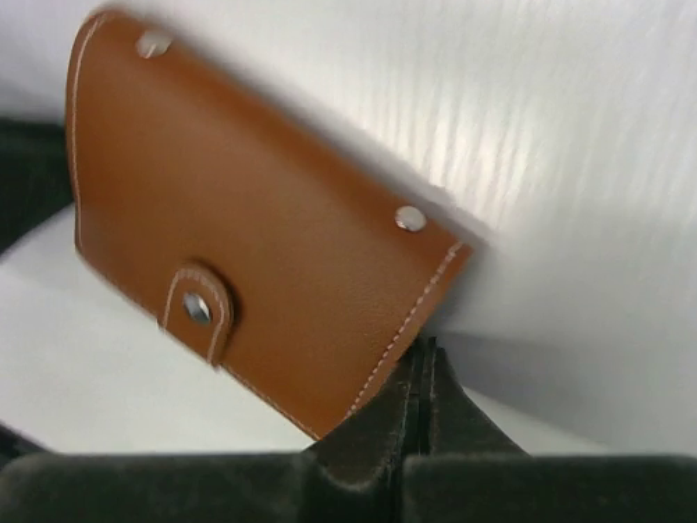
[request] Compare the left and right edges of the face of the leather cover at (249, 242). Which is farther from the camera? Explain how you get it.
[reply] Normal (right, down, forward): [-0.51, 0.35, -0.79]
Result: left
